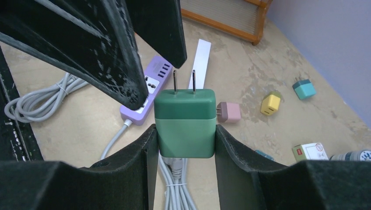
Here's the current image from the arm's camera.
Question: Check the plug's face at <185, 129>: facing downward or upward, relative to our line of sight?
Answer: Downward

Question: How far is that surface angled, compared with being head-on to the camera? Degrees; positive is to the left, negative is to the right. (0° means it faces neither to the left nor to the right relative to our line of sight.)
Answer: 6

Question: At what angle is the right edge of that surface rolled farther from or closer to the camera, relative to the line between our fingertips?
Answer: Closer to the camera by 4°

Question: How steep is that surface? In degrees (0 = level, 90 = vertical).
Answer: 49°

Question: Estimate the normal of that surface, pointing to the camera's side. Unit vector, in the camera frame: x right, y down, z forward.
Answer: (-0.09, 0.35, -0.93)

